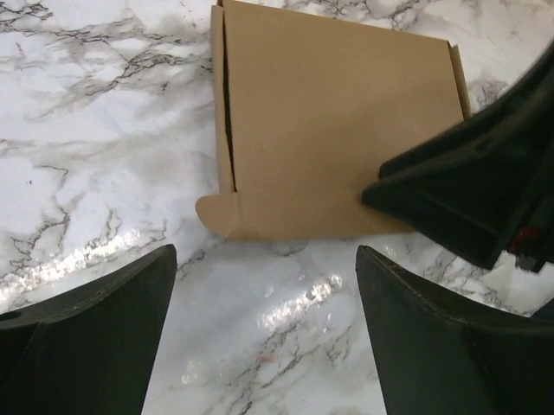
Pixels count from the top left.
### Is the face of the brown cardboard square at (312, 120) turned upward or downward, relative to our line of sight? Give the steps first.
Normal (right, down, forward): [0.32, -0.18, -0.93]
Result: Upward

